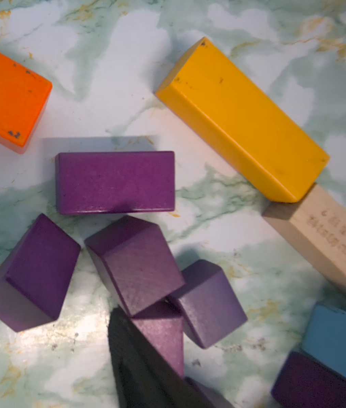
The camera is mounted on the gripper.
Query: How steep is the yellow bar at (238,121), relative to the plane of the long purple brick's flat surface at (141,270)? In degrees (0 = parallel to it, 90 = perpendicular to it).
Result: 1 deg.
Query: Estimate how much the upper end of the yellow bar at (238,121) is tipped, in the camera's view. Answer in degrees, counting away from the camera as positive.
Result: -26
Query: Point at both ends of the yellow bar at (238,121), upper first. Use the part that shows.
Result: (178,59) and (310,195)
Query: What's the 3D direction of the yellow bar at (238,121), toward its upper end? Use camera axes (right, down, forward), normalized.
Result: x=-0.60, y=-0.64, z=-0.48
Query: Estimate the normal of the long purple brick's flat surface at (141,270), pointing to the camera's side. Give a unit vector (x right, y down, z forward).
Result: x=0.58, y=0.04, z=-0.82
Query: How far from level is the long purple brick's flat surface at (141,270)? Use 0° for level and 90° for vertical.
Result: 2 deg.
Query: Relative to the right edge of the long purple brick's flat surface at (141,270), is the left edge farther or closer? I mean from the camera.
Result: Closer.
